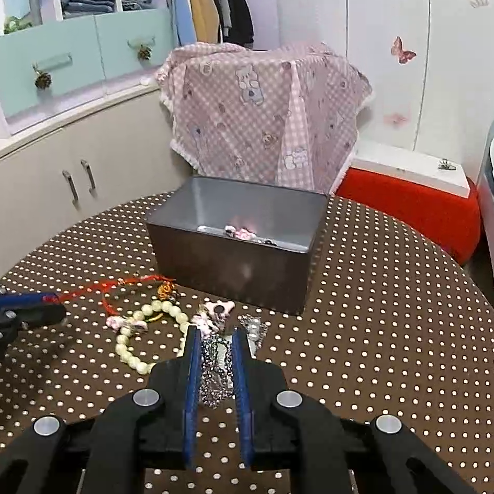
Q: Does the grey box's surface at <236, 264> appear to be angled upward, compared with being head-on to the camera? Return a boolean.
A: false
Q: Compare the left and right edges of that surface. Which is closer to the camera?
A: right
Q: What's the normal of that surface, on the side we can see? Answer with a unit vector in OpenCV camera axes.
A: [-0.35, 0.59, -0.73]
